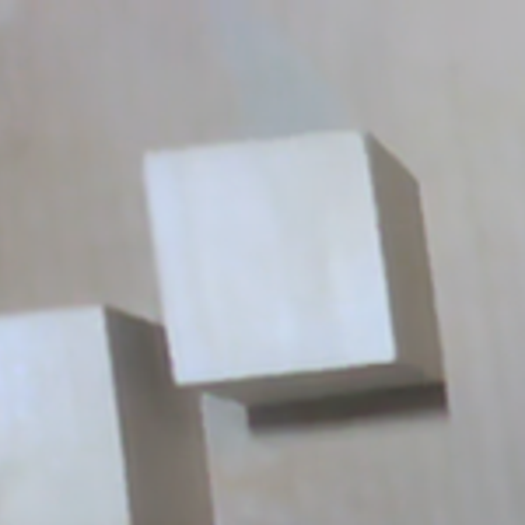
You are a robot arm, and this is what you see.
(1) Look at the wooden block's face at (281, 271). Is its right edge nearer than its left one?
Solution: Yes
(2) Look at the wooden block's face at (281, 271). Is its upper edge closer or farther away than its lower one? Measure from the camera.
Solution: Farther away
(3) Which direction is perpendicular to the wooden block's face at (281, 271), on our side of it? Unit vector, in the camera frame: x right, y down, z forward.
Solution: [-0.31, -0.17, -0.94]
